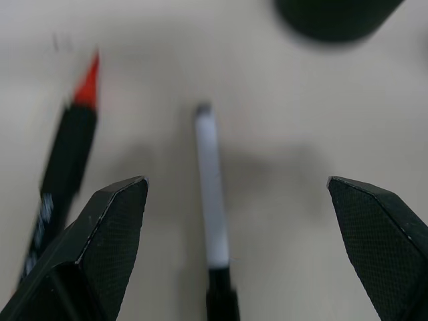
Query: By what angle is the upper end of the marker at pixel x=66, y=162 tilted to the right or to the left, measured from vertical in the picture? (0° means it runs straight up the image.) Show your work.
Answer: Ends: upper x=100, y=54; lower x=30, y=283
Result: 17° to the right
